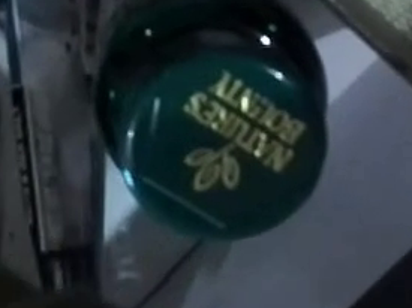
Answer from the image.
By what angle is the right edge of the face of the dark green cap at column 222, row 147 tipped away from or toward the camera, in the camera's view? 5 degrees away from the camera
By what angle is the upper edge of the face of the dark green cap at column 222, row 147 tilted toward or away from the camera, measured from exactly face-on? 23 degrees toward the camera
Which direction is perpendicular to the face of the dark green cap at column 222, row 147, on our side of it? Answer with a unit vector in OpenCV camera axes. (0.06, 0.40, -0.92)
